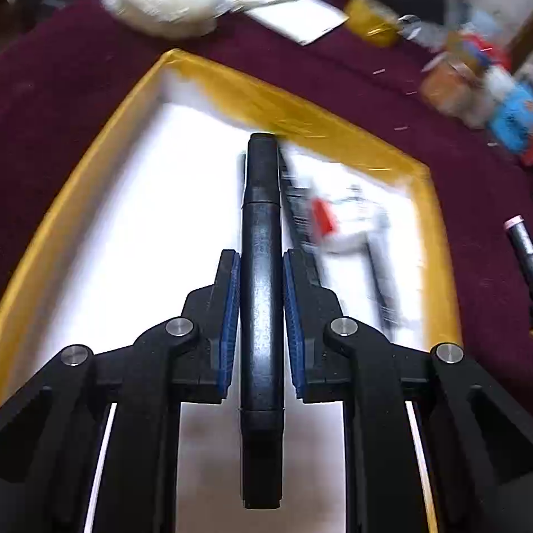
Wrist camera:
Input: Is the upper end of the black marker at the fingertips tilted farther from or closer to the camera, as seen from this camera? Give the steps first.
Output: Ends: upper (260,133); lower (263,509)
Axis, lower to upper (right, down, forward): [-0.01, -0.93, 0.38]
Result: farther
